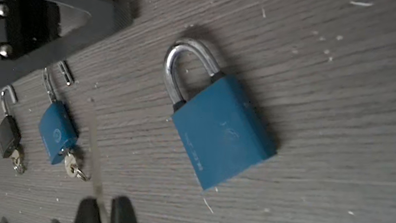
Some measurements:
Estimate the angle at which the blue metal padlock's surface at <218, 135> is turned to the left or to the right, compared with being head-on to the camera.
36° left.

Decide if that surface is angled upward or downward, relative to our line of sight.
Down.

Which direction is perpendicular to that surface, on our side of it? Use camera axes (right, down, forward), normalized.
(-0.61, 0.15, -0.78)

